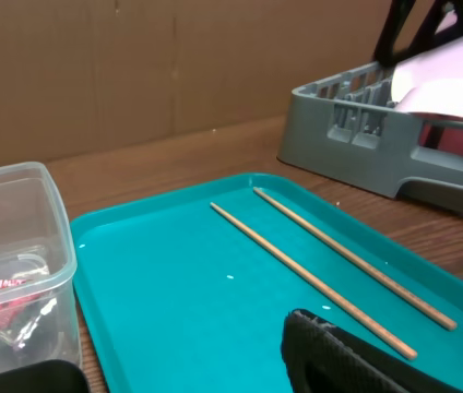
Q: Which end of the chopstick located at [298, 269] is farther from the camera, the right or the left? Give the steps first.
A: Ends: right [415, 357]; left [211, 203]
Axis, left to right (right, down, forward): x=0.62, y=0.44, z=-0.65
Result: The left end.
